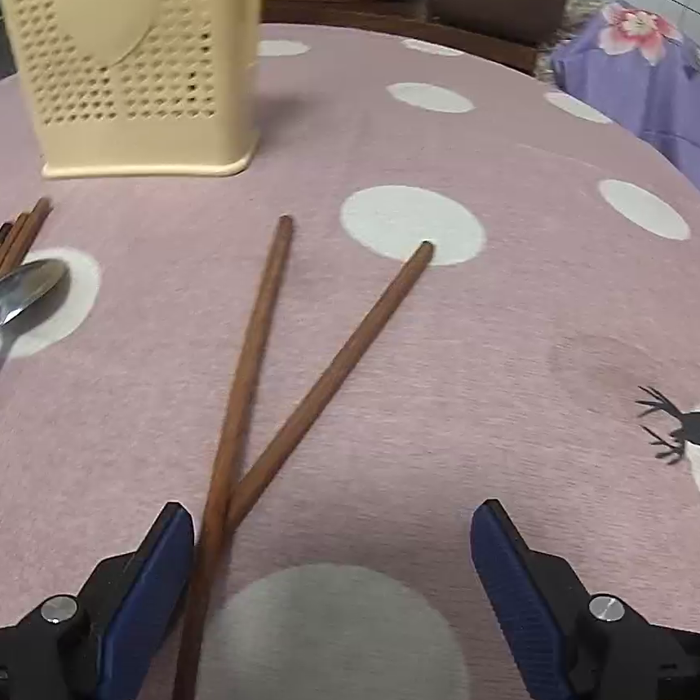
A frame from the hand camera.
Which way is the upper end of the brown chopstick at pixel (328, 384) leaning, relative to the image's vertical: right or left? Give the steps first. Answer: Ends: upper (431, 243); lower (224, 525)
Result: right
